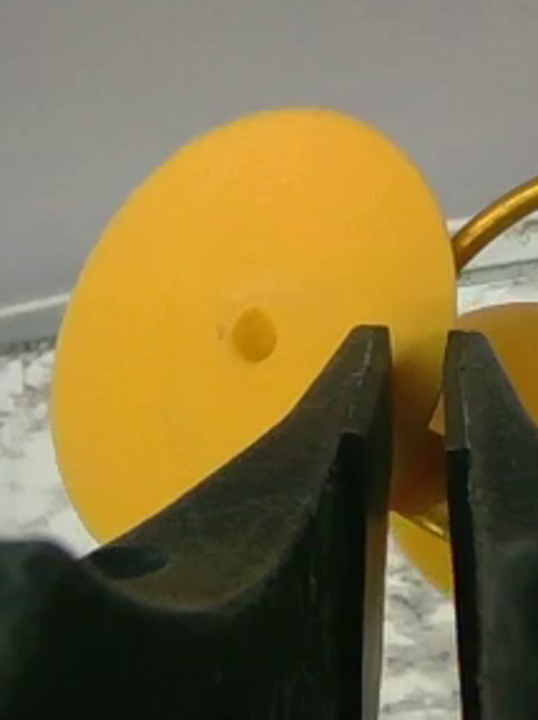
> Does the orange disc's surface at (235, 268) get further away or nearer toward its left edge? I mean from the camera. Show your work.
Normal (right, down, forward): [-0.55, -0.18, -0.81]
Result: further away
